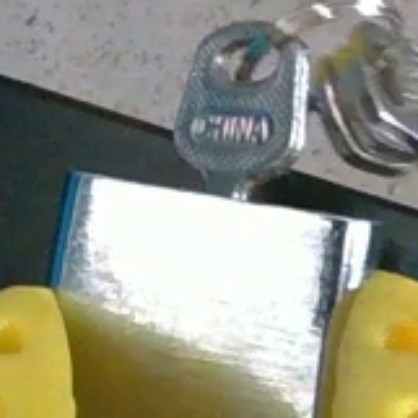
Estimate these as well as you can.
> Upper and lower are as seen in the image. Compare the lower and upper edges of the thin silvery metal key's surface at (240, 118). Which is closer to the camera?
lower
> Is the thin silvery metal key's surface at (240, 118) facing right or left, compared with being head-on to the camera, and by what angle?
17 deg left
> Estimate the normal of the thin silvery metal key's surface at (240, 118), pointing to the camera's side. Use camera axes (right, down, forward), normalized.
x=-0.32, y=-0.15, z=-0.94
